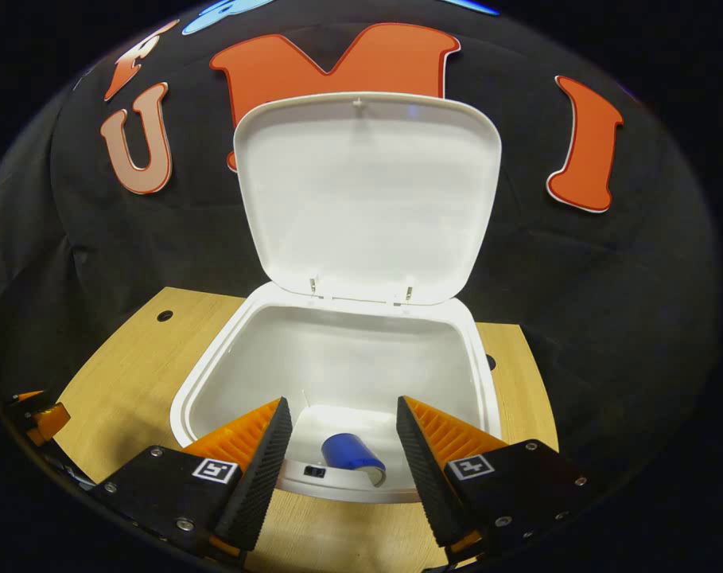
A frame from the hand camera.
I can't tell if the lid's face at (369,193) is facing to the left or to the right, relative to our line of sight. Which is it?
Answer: left
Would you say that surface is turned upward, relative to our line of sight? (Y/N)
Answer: N
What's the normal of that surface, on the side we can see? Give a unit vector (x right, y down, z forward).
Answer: [-0.18, 0.59, -0.79]
